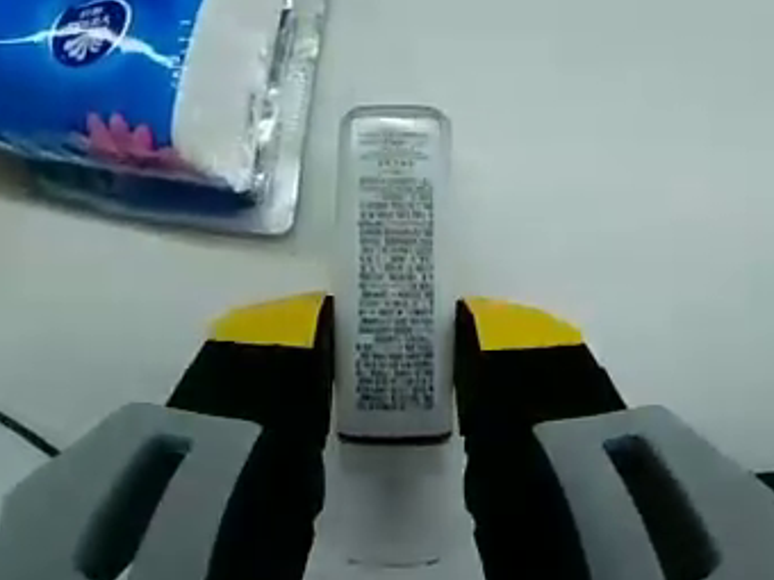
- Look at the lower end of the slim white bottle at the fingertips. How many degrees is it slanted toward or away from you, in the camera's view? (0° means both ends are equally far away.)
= 3 degrees toward
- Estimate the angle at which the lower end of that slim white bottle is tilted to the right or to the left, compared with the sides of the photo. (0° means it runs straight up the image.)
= 1 degree left
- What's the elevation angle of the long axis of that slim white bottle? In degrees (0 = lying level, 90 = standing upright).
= 0 degrees
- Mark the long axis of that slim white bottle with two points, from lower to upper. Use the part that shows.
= <389, 442> and <395, 105>
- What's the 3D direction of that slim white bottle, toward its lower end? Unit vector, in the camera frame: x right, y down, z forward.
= (-0.02, 1.00, -0.01)
